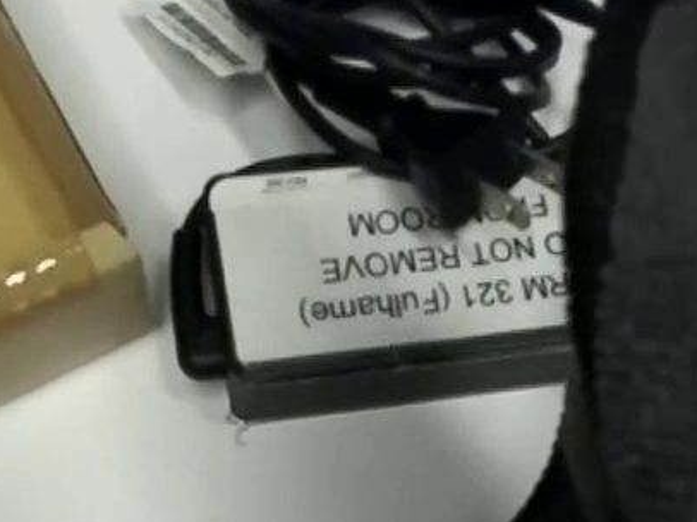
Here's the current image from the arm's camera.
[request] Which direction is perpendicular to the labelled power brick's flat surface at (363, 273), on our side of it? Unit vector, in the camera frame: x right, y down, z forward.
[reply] (0.10, -0.38, -0.92)
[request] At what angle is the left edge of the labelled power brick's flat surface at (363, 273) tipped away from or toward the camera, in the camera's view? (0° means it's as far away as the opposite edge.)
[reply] Toward the camera by 7 degrees
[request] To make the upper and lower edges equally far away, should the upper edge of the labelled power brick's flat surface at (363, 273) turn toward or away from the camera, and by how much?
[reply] Turn it toward the camera by 22 degrees
